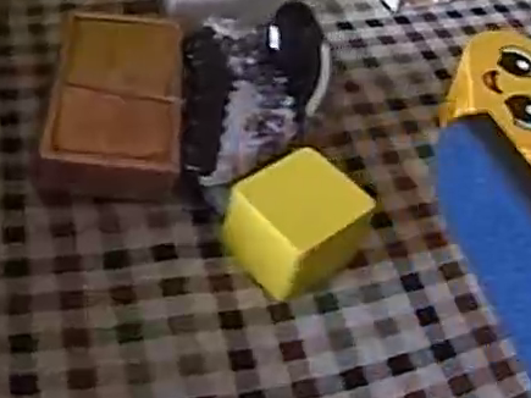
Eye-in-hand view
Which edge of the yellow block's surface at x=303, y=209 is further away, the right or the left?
The right edge.
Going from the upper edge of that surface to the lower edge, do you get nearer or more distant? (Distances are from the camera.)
Nearer.
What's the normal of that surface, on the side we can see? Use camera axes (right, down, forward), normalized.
x=0.16, y=-0.62, z=-0.77
